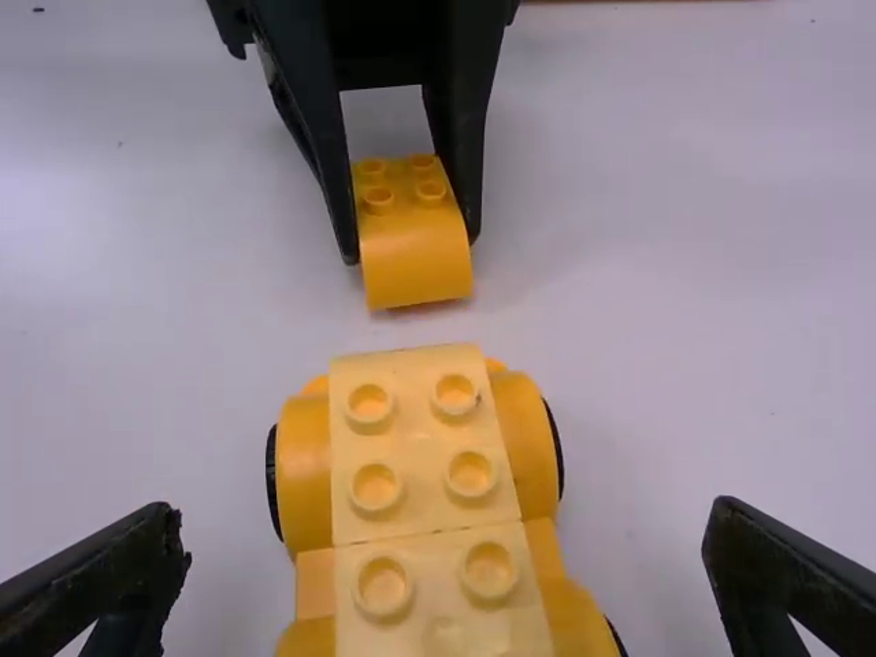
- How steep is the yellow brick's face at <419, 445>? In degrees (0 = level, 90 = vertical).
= 2°.
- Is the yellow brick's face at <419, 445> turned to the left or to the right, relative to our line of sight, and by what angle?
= Left by 2°.
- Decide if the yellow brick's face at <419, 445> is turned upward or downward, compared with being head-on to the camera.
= Up.
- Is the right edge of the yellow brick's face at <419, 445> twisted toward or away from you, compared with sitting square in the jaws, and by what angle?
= Away by 1°.
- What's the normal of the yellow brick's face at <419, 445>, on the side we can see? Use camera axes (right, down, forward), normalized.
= [0.00, -0.66, -0.75]
